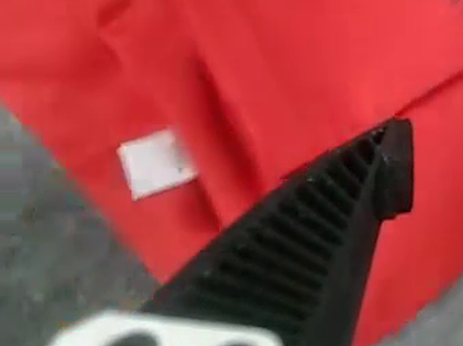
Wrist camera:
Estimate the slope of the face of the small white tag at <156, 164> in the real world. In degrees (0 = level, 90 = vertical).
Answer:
2°
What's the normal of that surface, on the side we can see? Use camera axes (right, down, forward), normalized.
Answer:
(-0.06, 0.03, -1.00)
